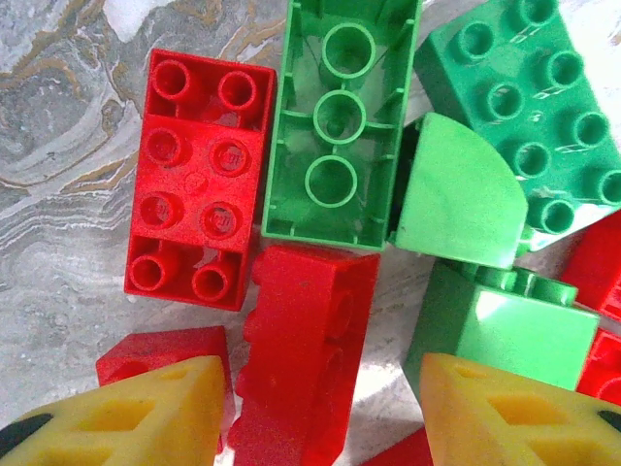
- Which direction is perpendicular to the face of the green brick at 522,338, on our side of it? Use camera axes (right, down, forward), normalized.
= [0.02, 0.12, -0.99]
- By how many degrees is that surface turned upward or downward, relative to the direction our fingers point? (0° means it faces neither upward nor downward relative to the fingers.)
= 19° upward
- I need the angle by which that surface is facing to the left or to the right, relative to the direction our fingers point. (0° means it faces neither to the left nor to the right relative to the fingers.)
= 3° to the right
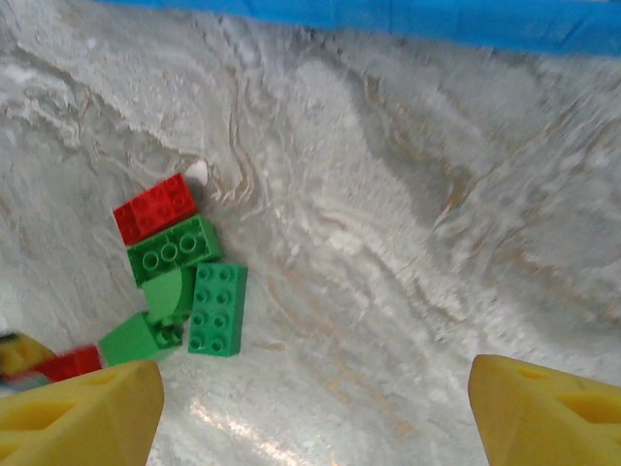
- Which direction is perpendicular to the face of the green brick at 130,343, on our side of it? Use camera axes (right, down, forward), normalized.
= [-0.19, -0.15, -0.97]
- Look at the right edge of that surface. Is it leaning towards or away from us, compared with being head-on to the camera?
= Towards us
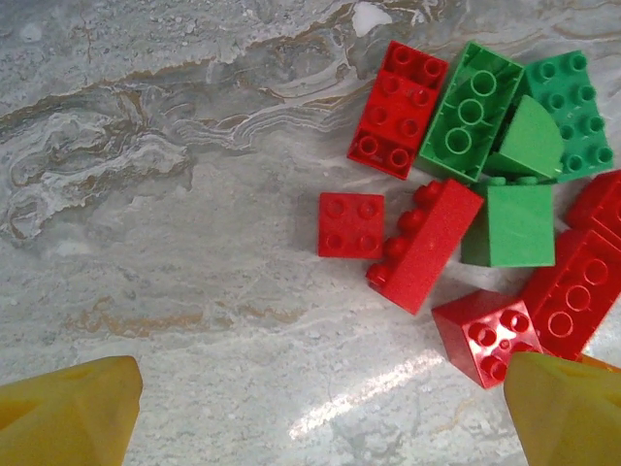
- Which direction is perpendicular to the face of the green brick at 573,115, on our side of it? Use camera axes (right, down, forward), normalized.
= [0.05, -0.01, -1.00]
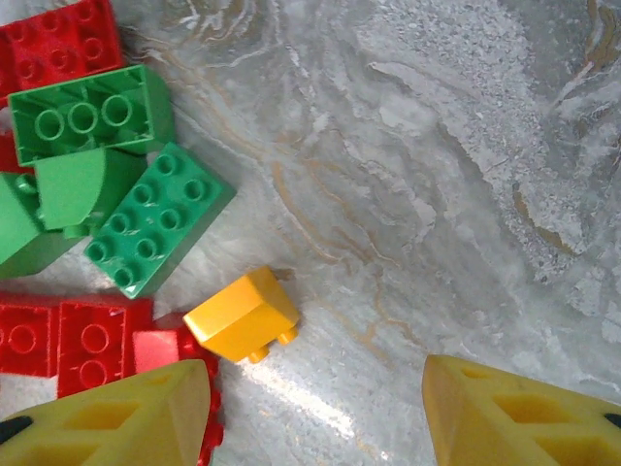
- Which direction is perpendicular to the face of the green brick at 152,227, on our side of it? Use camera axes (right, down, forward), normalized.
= [-0.08, 0.06, -0.99]
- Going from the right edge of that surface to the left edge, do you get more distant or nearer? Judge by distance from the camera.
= More distant
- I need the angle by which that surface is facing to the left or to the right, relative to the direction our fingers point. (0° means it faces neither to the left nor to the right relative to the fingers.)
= 4° to the left
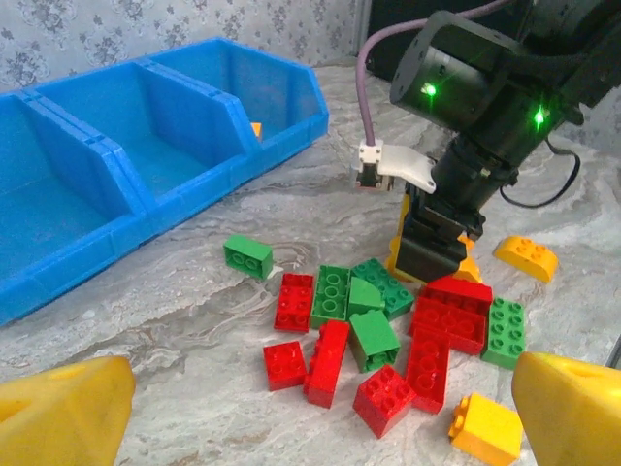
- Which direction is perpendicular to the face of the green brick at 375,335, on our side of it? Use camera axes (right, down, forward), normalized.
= [0.04, -0.72, -0.69]
